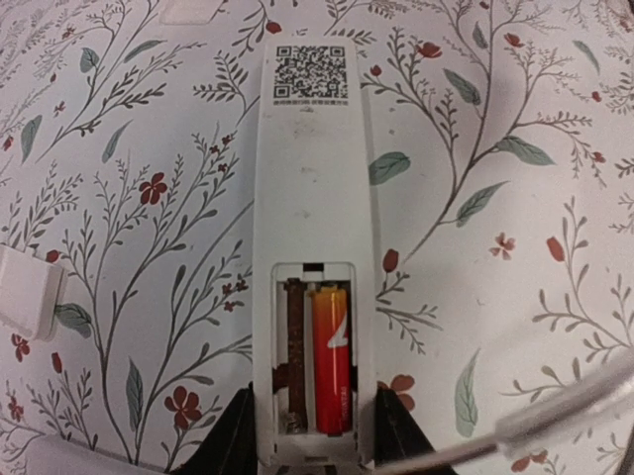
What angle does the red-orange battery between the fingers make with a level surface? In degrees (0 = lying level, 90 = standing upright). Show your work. Ends: upper (x=328, y=287); lower (x=335, y=434)
Axis, lower to upper (right, down, forward): (-0.05, -0.99, 0.16)
Up: (-0.06, -0.26, -0.96)
Result: 6 degrees
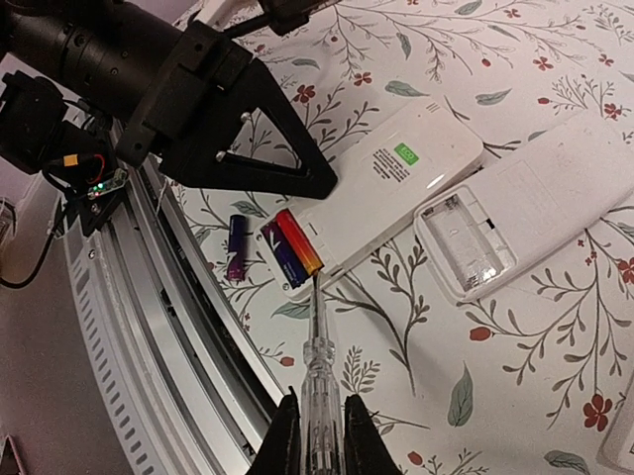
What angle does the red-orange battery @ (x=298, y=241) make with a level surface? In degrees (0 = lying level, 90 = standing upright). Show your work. Ends: upper (x=280, y=211); lower (x=317, y=271)
Axis, lower to upper (right, down, forward): (-0.50, -0.75, 0.44)
Up: (-0.37, -0.32, -0.87)
Result: 2 degrees
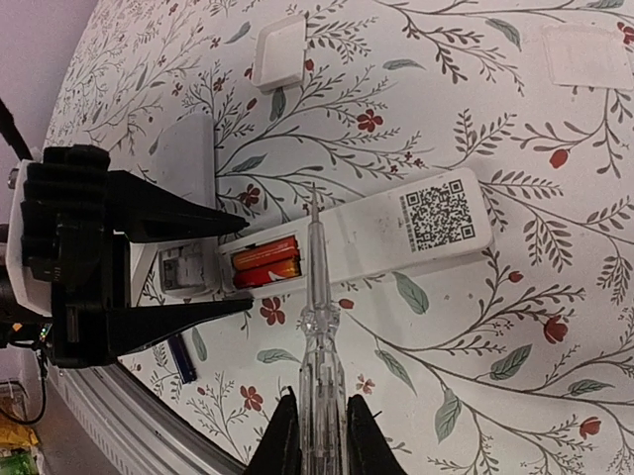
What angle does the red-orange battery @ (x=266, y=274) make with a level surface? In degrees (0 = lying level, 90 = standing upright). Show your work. Ends: right (x=299, y=266); left (x=233, y=282)
Axis, left to right (right, down, forward): (0.89, -0.25, -0.38)
Up: (-0.47, -0.09, -0.88)
Result: 4 degrees
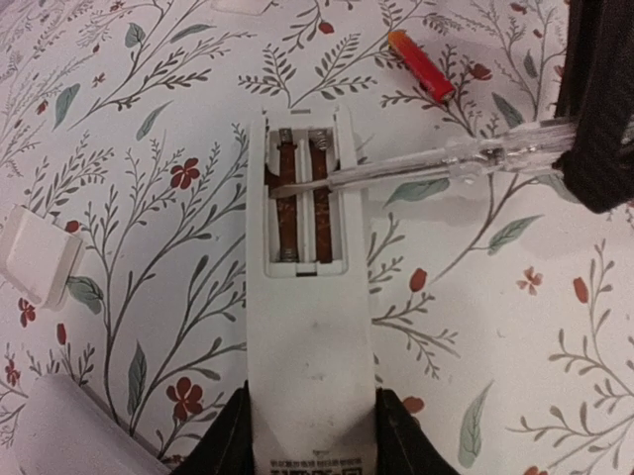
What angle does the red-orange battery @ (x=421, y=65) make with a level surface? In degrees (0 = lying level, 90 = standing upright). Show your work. Ends: lower (x=448, y=100); upper (x=391, y=31)
Axis, upper to lower (right, down, forward): (0.40, 0.88, -0.27)
Up: (-0.07, -0.28, -0.96)
Result: 1 degree
